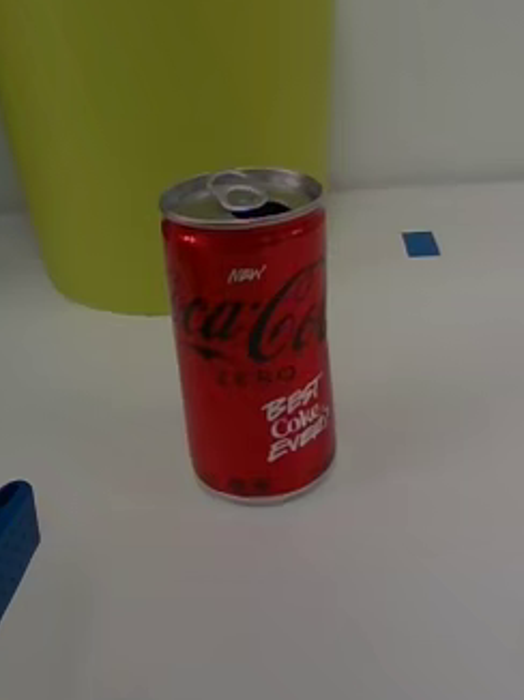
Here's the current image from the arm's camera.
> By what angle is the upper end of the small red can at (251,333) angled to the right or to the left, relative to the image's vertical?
5° left
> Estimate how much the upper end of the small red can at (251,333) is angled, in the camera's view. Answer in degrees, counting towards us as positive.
29
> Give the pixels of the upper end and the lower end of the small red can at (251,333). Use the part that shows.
(238,170) and (265,501)
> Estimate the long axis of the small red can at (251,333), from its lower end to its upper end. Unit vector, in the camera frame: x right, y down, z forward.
[-0.07, -0.87, -0.49]
